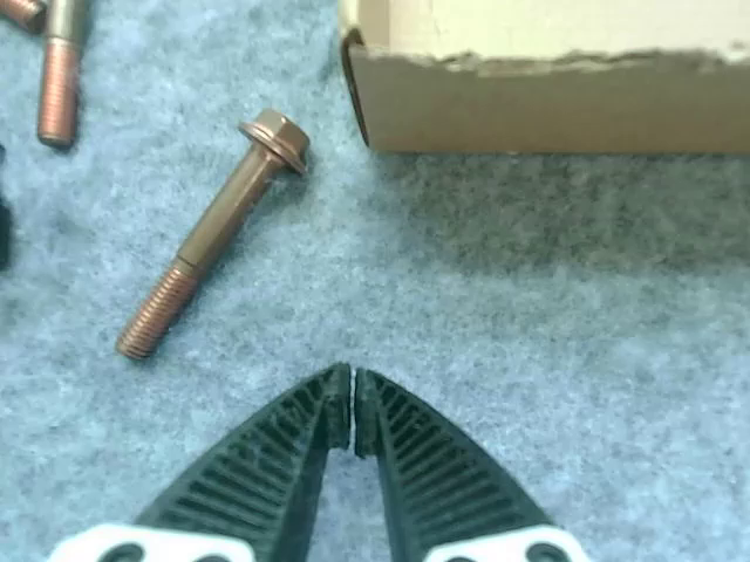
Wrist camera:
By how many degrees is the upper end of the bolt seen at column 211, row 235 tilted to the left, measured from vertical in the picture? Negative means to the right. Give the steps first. Ends: upper column 289, row 120; lower column 128, row 357
Result: -34
